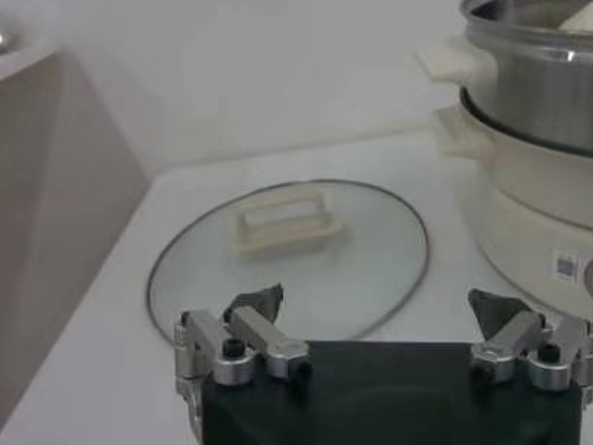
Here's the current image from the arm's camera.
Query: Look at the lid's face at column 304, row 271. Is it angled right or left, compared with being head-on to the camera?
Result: left
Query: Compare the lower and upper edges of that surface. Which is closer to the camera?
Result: lower
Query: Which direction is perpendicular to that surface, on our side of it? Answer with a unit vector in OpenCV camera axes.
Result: [-0.18, -0.81, -0.56]
